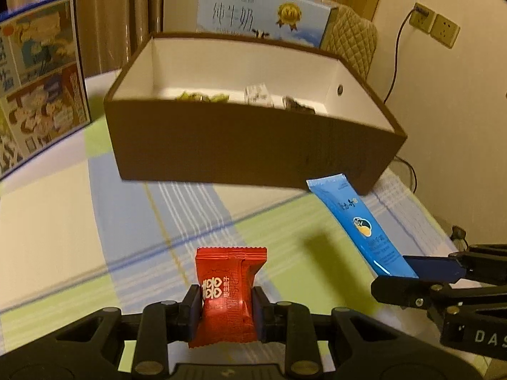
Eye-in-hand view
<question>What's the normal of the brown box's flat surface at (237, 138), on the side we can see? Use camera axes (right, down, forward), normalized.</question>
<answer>(0.08, 0.78, -0.62)</answer>
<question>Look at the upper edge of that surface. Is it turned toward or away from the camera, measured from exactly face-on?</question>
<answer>toward the camera</answer>
